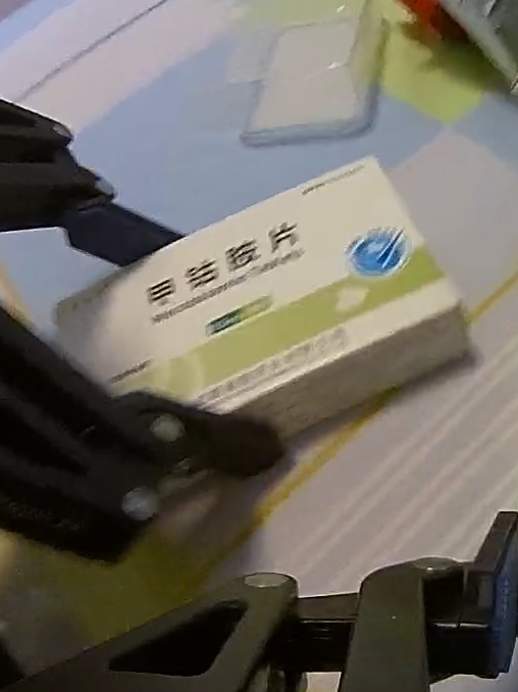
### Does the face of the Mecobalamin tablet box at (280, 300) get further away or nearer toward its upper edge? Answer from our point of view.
Further away

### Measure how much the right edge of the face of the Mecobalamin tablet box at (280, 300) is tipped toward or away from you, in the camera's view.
Toward by 22°

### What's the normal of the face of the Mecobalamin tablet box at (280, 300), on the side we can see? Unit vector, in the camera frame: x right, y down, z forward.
(-0.34, -0.51, -0.79)

